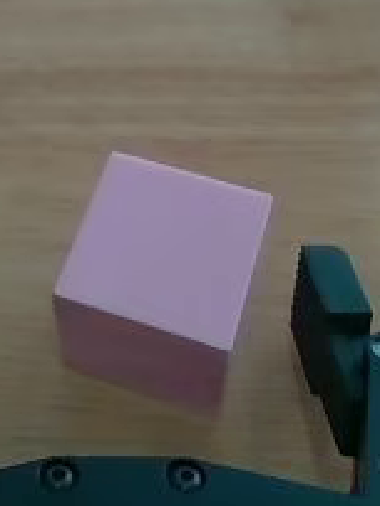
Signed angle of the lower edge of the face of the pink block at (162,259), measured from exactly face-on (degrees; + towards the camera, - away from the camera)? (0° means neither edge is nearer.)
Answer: 27
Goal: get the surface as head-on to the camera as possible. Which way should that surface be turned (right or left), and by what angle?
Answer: Turn it 2 deg left
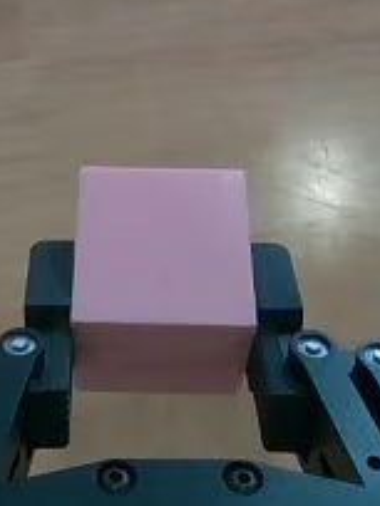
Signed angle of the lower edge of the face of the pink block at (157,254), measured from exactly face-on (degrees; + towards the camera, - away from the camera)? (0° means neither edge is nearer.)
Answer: 36
